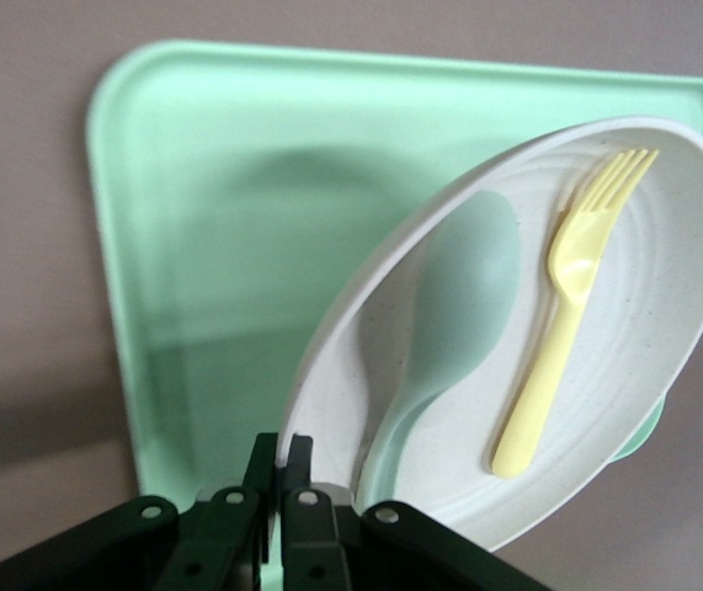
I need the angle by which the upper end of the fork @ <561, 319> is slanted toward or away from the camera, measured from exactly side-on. 32° toward the camera
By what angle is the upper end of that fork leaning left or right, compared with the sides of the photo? 18° right
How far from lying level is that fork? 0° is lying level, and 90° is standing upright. 11°
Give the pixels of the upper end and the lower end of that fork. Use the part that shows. <615, 145> and <509, 481>
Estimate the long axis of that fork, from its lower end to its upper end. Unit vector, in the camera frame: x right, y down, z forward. [0.05, -0.87, -0.49]
